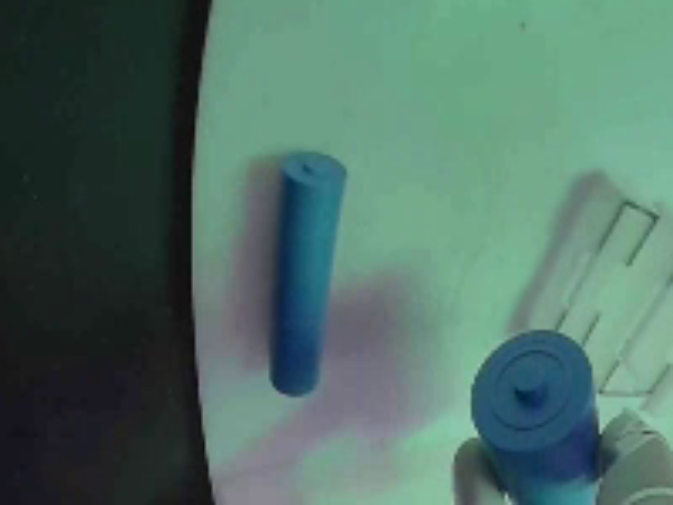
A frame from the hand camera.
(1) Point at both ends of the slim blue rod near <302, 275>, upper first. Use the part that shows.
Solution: <318, 153> and <293, 395>
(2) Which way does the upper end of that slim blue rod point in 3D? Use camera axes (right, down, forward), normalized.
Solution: (0.15, -0.86, -0.50)
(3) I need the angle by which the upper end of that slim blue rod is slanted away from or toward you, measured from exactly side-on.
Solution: Toward me by 34°
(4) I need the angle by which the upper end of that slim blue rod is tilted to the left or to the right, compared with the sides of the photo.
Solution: To the right by 6°
